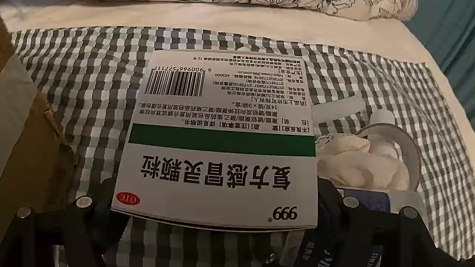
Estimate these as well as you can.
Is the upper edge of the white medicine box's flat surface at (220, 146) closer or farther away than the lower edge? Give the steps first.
Normal (right, down, forward): (0.06, -0.38, -0.92)
Result: farther away
